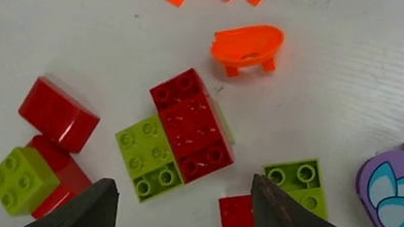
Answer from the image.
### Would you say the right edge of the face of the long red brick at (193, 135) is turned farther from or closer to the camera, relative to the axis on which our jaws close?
Closer to the camera

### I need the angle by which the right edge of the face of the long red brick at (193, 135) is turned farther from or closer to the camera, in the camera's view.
Closer to the camera by 15°

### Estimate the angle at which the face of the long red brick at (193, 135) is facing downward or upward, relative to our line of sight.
Upward by 6°

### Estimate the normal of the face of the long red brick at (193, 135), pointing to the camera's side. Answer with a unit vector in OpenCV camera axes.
(-0.23, -0.16, -0.96)

